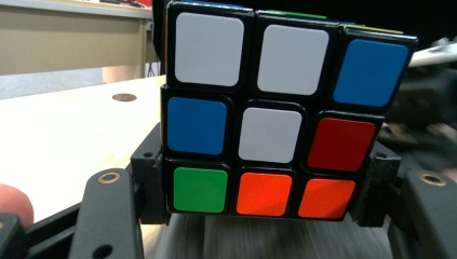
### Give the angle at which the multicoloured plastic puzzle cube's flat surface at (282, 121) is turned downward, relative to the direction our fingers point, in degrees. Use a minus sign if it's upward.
3

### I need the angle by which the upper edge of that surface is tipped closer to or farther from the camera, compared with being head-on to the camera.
19° closer

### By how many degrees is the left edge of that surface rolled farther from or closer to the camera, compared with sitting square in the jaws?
1° farther

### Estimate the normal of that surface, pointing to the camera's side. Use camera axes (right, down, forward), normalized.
[-0.01, 0.35, -0.94]

